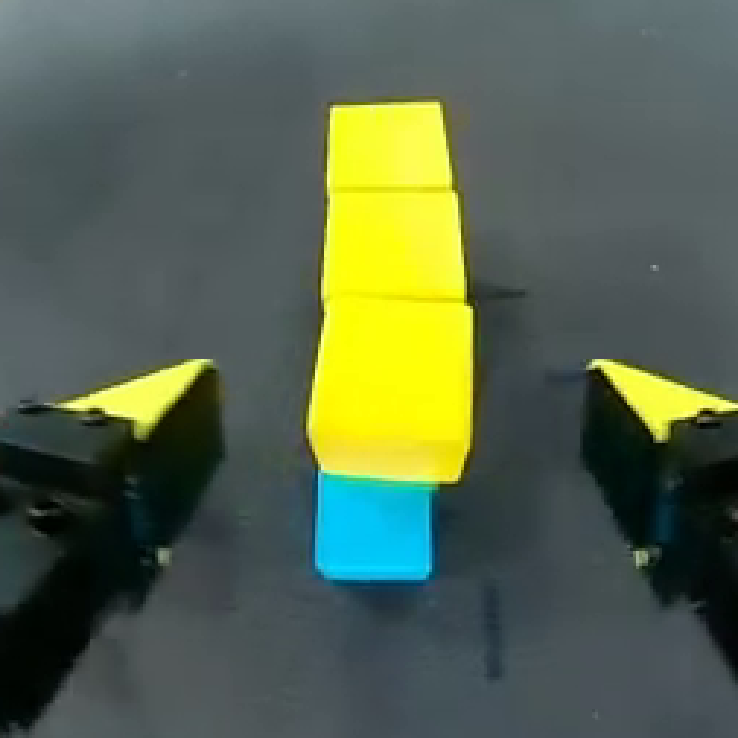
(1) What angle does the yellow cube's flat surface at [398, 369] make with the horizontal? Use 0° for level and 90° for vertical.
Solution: 3°
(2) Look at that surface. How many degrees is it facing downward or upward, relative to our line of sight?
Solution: Up by 22°
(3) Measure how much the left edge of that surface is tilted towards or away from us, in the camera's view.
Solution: Away by 3°
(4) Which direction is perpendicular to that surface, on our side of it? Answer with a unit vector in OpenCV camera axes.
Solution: (-0.09, -0.38, -0.92)
